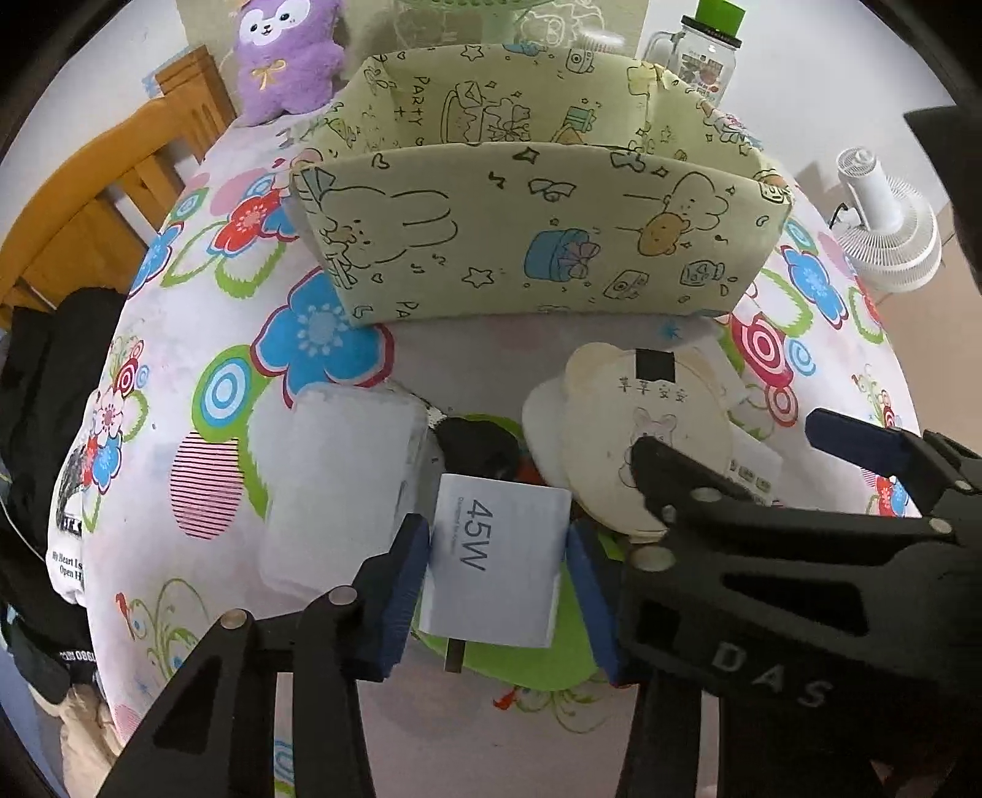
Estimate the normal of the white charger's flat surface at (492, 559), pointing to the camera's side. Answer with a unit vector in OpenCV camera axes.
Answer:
x=0.03, y=-0.33, z=-0.94
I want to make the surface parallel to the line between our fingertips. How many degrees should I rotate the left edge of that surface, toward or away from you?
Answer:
Turn it 1° away from me
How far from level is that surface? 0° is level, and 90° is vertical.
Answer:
2°
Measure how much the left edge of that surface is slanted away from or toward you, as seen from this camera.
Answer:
2° toward me
